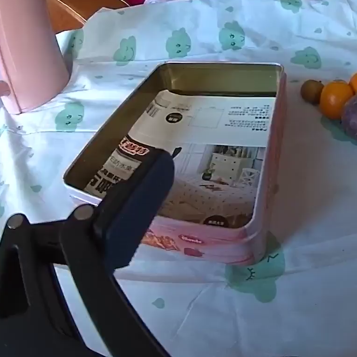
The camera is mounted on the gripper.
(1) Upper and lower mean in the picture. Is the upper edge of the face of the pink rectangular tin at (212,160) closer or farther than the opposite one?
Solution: Farther.
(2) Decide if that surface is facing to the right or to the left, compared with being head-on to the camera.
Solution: Left.
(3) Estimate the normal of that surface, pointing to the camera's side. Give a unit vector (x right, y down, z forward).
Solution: x=-0.24, y=-0.64, z=-0.72
